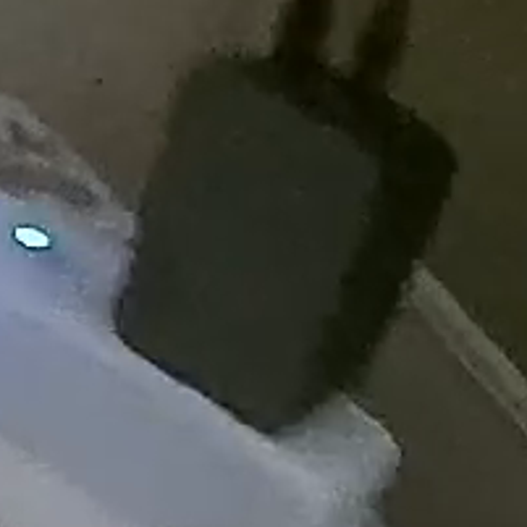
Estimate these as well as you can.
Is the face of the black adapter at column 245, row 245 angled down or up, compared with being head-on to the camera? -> down
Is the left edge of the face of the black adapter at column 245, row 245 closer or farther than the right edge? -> farther
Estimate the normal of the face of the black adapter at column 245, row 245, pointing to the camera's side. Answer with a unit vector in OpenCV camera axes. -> (-0.42, 0.21, -0.88)
